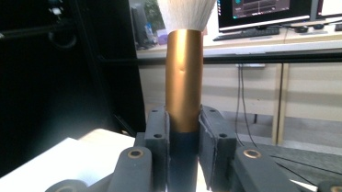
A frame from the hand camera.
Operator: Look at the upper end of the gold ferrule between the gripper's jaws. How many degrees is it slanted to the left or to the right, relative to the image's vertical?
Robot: Right by 2°
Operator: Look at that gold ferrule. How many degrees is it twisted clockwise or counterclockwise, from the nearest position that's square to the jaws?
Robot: CW by 1°
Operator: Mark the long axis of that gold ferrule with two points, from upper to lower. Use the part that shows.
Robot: (185,29) and (181,131)
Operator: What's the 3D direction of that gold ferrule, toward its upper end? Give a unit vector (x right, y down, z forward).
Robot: (0.02, -1.00, -0.06)
